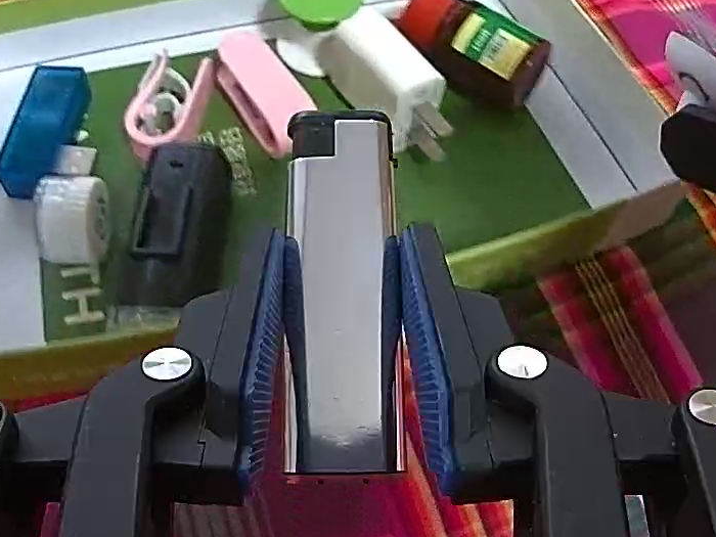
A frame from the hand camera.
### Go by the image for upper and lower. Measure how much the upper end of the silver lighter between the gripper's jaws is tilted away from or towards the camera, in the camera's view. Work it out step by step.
Ends: upper [339, 113]; lower [342, 476]
Axis, lower to upper (right, down, forward): [-0.02, -0.95, 0.32]
Result: Away from the camera by 18 degrees.

